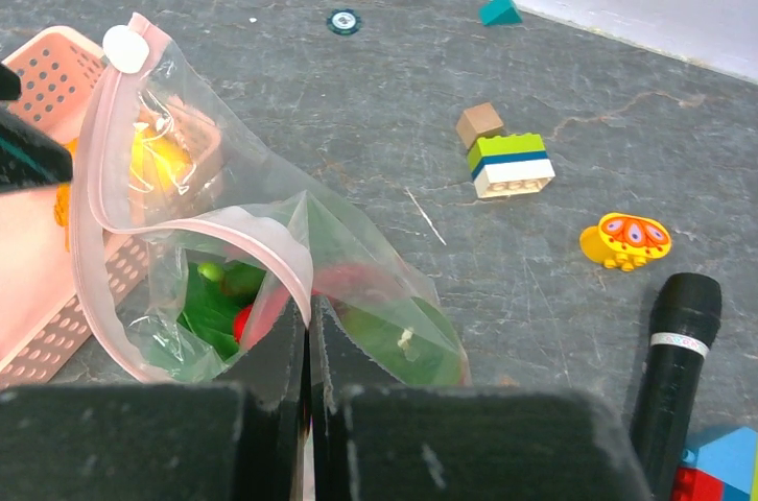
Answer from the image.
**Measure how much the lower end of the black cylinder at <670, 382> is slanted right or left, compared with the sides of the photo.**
left by 13°

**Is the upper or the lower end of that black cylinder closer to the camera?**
the lower end

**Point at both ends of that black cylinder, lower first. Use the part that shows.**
<644, 495> and <696, 273>

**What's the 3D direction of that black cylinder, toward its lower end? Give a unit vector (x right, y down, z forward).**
x=-0.38, y=0.87, z=-0.32

